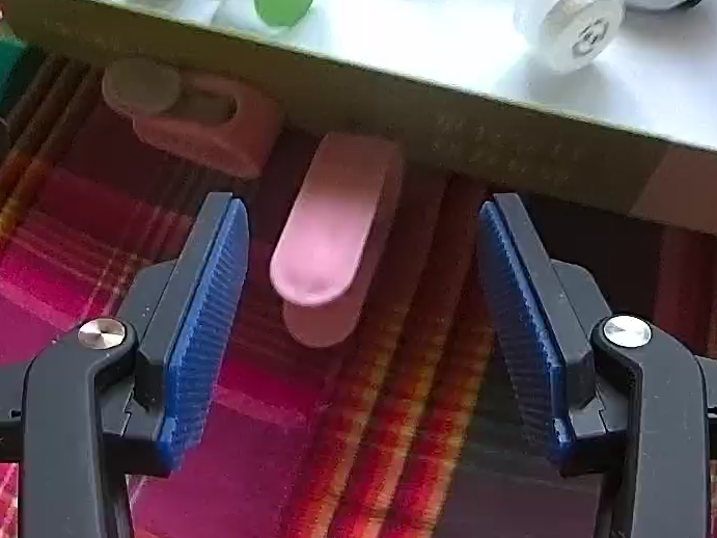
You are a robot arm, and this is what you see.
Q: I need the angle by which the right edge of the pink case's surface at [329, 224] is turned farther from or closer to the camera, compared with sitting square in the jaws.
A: Closer by 6 deg
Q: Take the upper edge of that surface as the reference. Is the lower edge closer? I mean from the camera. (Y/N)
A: Y
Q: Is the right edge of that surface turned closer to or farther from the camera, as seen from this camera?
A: Closer
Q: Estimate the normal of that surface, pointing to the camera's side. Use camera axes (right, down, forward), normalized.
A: [-0.10, -0.47, -0.88]
